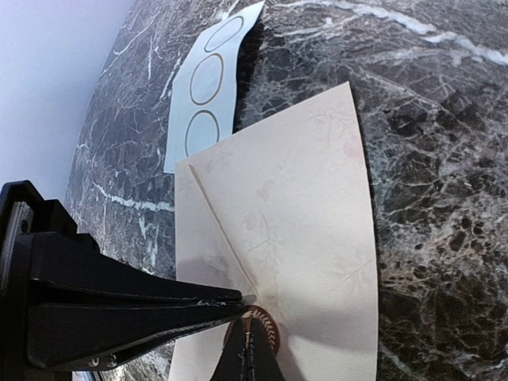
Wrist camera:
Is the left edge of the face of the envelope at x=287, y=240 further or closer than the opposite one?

further

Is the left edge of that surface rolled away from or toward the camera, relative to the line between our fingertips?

away

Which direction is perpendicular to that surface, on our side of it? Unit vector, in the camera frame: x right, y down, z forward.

[-0.68, -0.16, -0.72]

